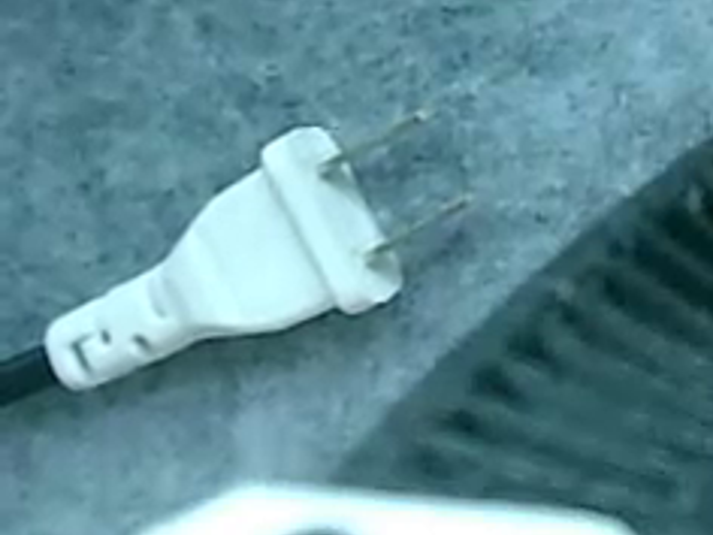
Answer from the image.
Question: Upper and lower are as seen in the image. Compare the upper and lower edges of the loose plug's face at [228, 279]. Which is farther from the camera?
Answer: lower

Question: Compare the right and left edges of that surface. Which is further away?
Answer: left

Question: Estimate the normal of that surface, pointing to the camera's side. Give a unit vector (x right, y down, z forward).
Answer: (-0.40, 0.16, -0.90)

